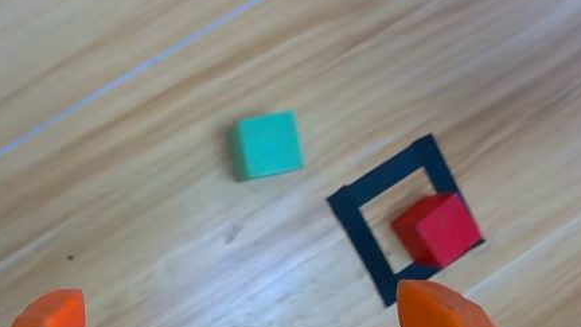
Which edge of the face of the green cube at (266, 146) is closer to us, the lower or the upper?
Lower.
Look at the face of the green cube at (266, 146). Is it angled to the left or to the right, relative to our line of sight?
Right.
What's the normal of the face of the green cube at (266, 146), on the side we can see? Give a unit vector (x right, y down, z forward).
[0.28, -0.11, -0.96]
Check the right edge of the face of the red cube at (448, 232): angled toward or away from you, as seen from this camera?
Away.
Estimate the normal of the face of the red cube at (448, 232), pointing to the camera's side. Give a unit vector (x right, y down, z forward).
[0.30, -0.10, -0.95]
